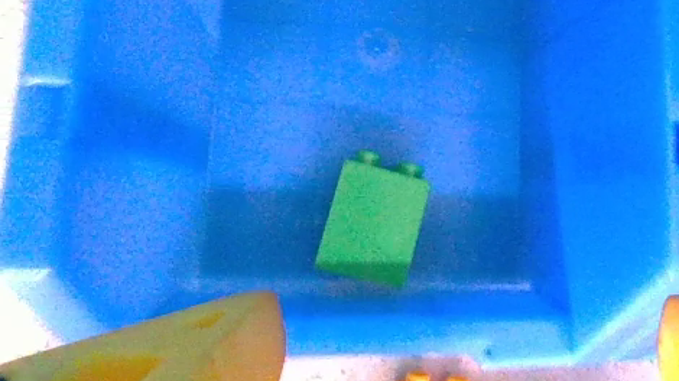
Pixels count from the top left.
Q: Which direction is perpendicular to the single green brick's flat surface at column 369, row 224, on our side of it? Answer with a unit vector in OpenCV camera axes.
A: [-0.04, -0.02, -1.00]
